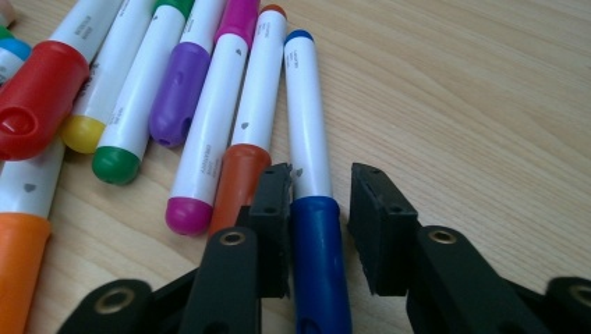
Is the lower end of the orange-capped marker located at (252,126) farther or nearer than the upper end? nearer
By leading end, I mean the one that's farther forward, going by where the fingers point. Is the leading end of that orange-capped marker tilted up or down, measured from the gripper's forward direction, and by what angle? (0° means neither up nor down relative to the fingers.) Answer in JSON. {"direction": "up", "degrees": 43}
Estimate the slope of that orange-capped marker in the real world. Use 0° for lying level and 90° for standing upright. 1°
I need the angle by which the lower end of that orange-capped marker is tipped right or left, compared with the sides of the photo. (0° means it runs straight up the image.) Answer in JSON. {"direction": "left", "degrees": 13}
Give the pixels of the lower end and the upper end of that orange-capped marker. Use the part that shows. (227,237) and (279,6)
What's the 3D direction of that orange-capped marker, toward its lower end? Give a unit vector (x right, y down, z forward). (-0.11, 0.86, -0.50)
